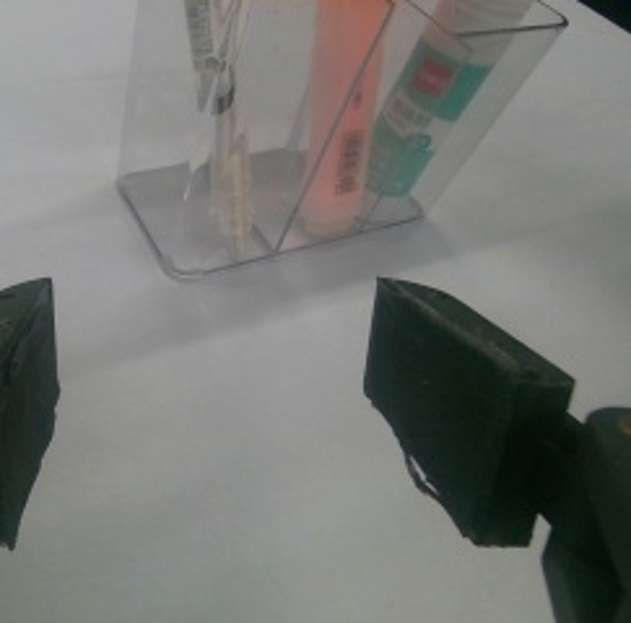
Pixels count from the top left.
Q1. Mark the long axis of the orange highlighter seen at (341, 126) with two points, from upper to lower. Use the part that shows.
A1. (351, 0) and (331, 238)

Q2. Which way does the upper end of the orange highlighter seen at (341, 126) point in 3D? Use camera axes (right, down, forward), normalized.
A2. [0.02, -0.43, -0.90]

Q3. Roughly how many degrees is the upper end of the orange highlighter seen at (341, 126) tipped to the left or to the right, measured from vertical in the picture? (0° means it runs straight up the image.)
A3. 5 degrees to the right

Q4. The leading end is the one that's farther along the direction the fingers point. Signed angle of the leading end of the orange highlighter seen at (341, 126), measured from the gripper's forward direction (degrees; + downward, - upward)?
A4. 43

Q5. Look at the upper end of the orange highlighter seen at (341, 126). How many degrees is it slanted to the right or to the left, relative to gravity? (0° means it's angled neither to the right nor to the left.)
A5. 15 degrees to the left

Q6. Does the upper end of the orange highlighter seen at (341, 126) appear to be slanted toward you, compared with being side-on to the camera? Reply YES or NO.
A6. YES

